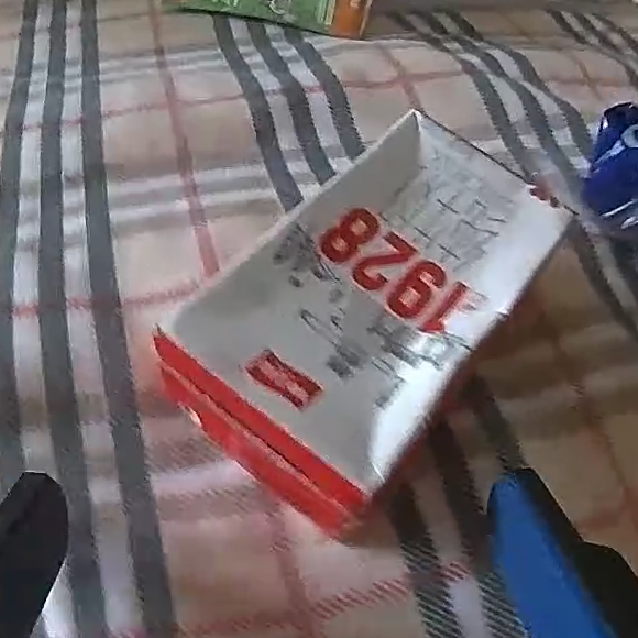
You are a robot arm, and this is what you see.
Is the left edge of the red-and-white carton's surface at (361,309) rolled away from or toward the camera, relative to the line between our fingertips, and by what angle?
Toward by 4°
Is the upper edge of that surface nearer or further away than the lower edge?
Further away
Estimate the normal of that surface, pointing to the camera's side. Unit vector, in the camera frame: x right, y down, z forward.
(0.14, -0.47, -0.87)
